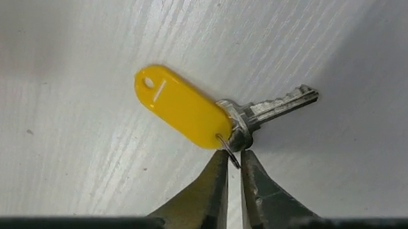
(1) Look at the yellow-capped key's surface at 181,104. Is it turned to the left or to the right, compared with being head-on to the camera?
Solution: Left.
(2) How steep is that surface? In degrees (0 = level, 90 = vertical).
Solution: 3°.
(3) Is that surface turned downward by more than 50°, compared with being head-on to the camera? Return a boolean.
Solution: False
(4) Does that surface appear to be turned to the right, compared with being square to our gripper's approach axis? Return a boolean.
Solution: False
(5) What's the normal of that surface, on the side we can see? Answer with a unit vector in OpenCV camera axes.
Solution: x=-0.37, y=0.41, z=-0.83
